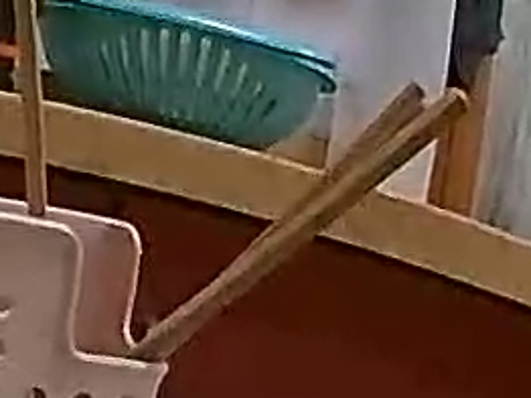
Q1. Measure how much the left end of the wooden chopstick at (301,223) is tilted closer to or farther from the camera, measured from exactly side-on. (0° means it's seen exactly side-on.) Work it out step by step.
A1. Ends: left (142,362); right (454,83)
Axis, right to left (right, down, forward): x=-0.75, y=0.66, z=0.02
Result: 0°

